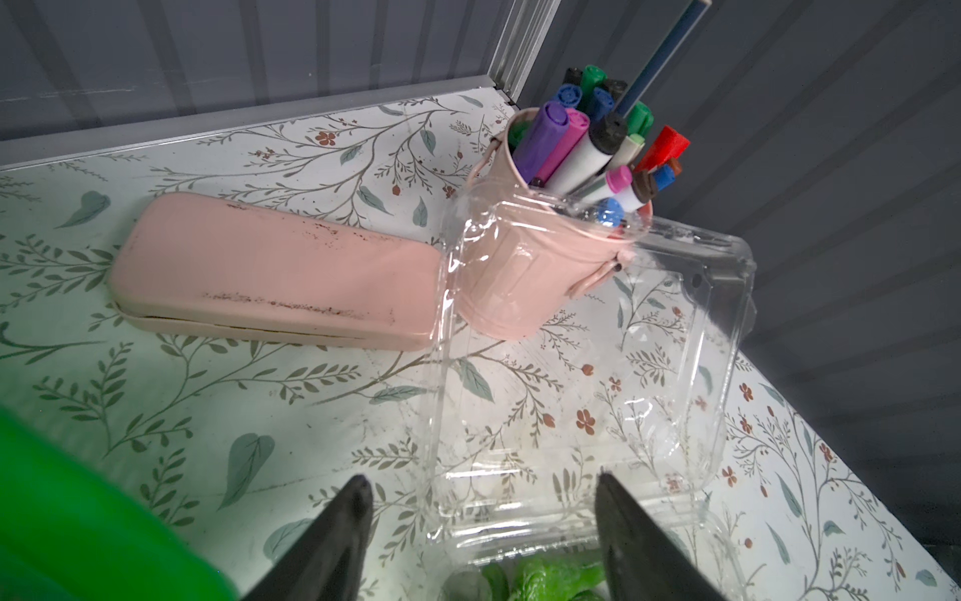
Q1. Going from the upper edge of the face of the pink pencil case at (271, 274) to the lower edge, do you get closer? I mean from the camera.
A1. Yes.

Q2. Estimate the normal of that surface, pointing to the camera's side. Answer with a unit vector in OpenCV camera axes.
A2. (0.36, -0.49, -0.79)

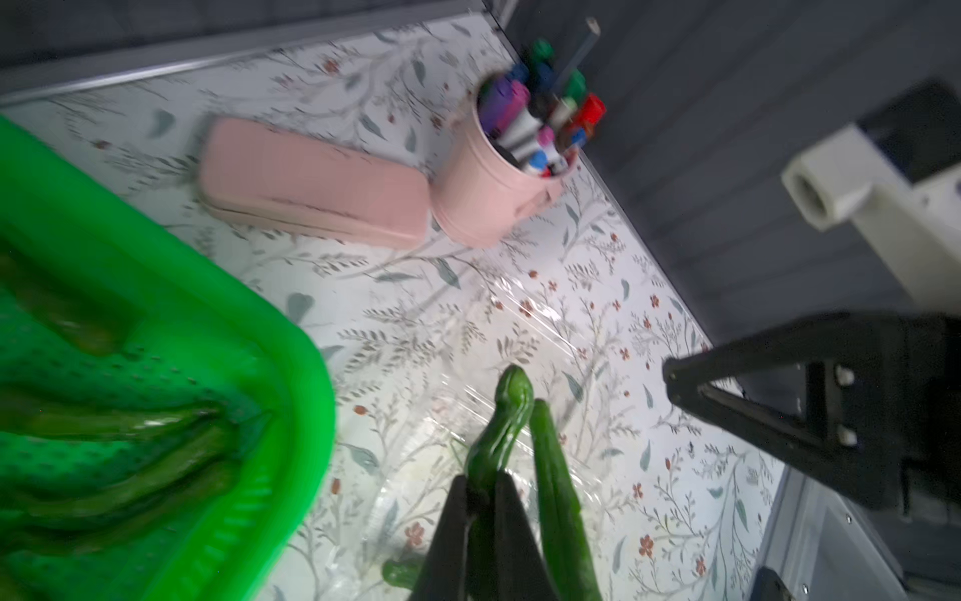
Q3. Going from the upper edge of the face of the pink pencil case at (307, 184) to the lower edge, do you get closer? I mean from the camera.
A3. Yes.

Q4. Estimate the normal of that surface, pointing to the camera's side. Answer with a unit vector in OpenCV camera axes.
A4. (0.42, -0.29, -0.86)

